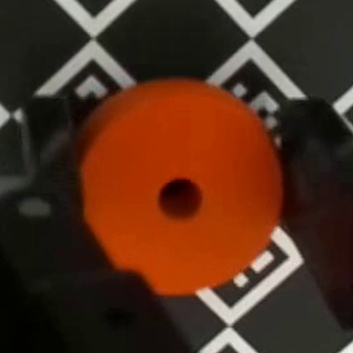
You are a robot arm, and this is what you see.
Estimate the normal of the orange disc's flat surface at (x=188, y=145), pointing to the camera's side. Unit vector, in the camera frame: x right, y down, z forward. x=0.17, y=0.36, z=-0.92
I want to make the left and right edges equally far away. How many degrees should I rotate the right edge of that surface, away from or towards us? Turn it towards us by 11 degrees.
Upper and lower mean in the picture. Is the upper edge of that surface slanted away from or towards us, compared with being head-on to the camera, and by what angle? Towards us by 20 degrees.
